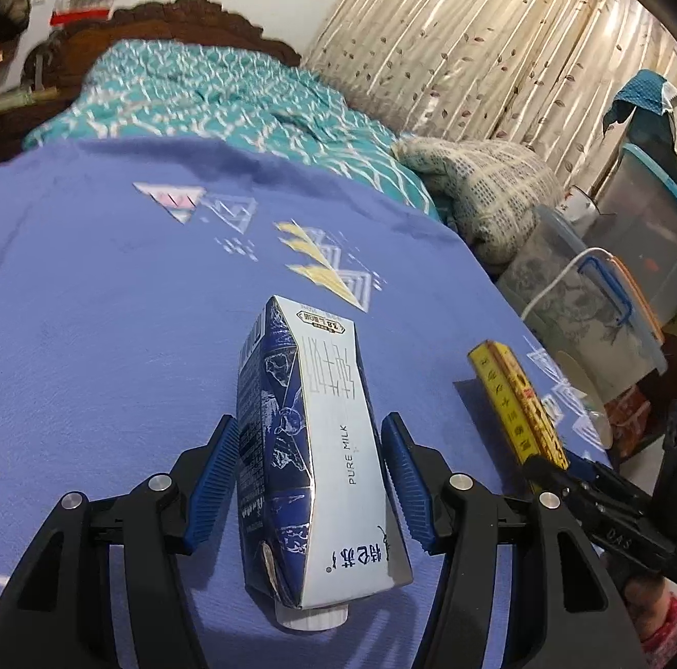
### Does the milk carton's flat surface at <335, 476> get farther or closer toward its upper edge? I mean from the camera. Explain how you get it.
Normal (right, down, forward): [0.50, -0.59, -0.63]
Result: Farther.

